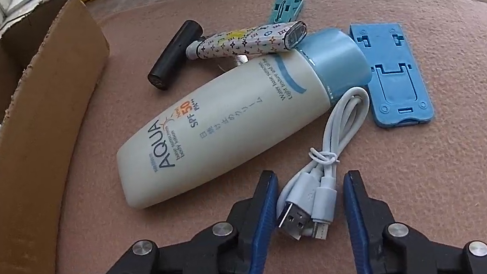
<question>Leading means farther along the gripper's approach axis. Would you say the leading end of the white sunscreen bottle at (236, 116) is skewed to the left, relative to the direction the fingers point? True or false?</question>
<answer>false</answer>
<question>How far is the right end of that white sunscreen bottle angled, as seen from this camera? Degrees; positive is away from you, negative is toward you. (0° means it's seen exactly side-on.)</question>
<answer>0</answer>
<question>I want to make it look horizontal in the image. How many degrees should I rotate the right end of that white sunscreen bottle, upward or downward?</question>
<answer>turn it 32° down</answer>
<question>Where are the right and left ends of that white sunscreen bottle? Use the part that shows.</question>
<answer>(357, 45) and (120, 191)</answer>
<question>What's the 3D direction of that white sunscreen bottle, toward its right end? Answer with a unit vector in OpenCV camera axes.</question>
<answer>x=0.85, y=-0.53, z=-0.02</answer>
